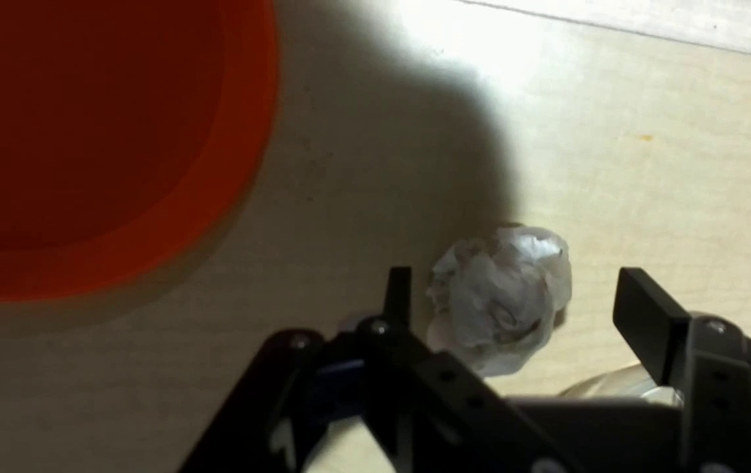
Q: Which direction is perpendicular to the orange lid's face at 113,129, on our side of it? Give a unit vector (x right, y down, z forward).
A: (0.08, 0.26, -0.96)
